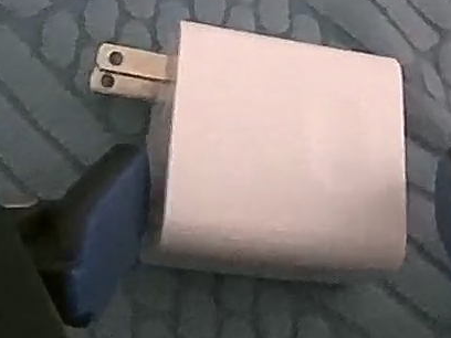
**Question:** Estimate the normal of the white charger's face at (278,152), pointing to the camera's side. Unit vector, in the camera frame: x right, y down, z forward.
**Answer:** x=0.24, y=-0.32, z=-0.92

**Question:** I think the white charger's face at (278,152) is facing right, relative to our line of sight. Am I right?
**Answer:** yes

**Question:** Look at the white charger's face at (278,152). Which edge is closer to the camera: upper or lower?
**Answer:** lower

